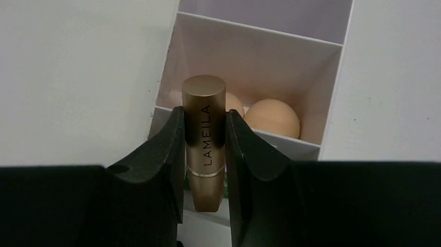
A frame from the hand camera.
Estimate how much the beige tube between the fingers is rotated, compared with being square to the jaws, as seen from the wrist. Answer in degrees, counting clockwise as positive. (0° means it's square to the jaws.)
0
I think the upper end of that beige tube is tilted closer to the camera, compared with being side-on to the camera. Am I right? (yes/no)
Yes.
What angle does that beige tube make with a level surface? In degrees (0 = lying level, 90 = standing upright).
51 degrees.
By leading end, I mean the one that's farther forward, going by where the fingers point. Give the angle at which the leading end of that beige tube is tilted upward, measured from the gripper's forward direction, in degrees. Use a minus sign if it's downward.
65
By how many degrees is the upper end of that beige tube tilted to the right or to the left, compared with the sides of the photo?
1 degree to the left.
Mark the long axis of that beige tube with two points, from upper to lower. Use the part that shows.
column 205, row 75 and column 206, row 211
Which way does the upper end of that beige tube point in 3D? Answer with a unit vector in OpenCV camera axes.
[0.01, -0.83, -0.55]
